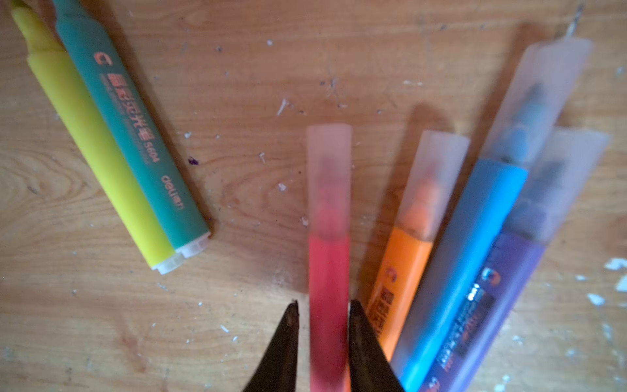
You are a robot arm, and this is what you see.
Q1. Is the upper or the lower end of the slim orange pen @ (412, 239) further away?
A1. lower

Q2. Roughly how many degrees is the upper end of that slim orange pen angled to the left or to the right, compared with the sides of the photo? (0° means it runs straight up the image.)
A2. 18 deg right

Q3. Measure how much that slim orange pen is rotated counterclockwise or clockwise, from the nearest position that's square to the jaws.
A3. 15 deg CW

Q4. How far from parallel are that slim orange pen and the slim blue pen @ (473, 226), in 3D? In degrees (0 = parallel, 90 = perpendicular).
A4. 5 deg

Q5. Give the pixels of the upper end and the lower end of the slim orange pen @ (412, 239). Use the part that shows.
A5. (446, 132) and (376, 352)

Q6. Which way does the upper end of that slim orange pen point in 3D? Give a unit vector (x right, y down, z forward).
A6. x=0.24, y=-0.95, z=-0.20

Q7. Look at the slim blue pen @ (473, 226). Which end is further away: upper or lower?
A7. lower

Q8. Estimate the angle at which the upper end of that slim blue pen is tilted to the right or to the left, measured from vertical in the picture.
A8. 26 deg right

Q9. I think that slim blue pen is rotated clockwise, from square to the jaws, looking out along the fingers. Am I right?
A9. yep

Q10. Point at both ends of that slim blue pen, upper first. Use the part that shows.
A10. (563, 38) and (398, 383)

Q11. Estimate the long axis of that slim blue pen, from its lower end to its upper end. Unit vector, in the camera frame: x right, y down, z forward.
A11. x=0.30, y=-0.92, z=-0.25

